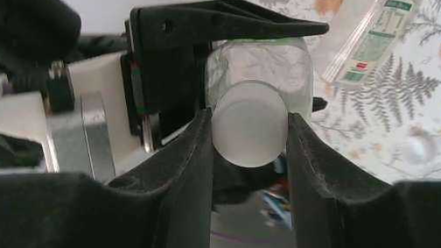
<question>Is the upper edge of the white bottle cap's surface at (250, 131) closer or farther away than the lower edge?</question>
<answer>closer</answer>
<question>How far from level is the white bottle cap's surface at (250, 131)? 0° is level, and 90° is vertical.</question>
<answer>65°</answer>
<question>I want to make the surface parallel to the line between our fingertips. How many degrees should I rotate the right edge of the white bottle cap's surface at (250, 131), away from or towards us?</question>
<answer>turn it towards us by 5°</answer>
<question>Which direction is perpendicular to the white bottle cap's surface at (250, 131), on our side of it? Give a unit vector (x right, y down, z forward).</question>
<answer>(-0.02, 0.43, -0.90)</answer>
